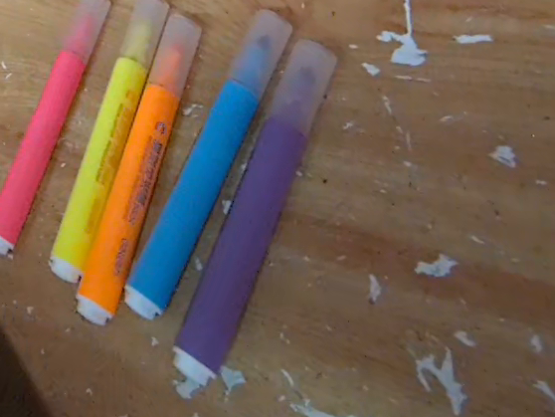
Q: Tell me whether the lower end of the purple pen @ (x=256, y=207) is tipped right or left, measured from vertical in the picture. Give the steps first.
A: Ends: lower (x=191, y=380); upper (x=318, y=43)
Result: Left.
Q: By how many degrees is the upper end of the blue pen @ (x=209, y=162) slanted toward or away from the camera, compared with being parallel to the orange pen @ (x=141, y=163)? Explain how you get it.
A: Ends: upper (x=278, y=14); lower (x=138, y=314)
Axis, lower to upper (right, down, forward): (0.43, -0.87, 0.23)
Other ends: upper (x=187, y=15); lower (x=92, y=321)
Other axis, lower to upper: (0.29, -0.92, 0.28)
Result: Toward by 3°.
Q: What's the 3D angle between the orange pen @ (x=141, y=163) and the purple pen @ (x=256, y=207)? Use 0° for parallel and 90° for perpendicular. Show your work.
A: Ends: upper (x=187, y=15); lower (x=92, y=321)
Axis, lower to upper (right, down, forward): (0.29, -0.92, 0.28)
Other ends: upper (x=318, y=43); lower (x=191, y=380)
Other axis, lower to upper: (0.39, -0.88, 0.25)
Result: 6°.
